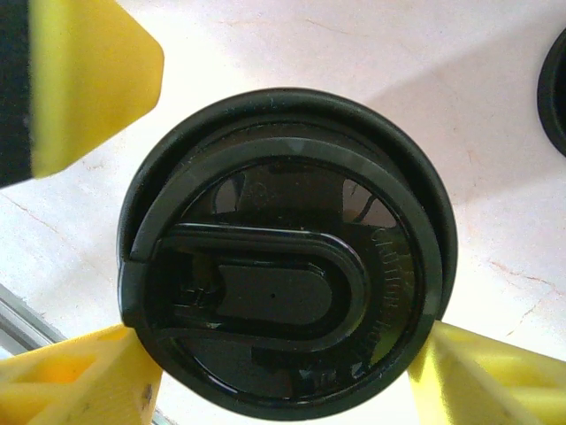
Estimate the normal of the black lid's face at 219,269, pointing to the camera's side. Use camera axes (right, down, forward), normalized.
(-0.01, 0.25, -0.97)
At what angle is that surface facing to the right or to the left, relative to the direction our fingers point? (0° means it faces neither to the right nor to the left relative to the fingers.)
left by 1 degree
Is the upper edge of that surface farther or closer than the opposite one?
closer
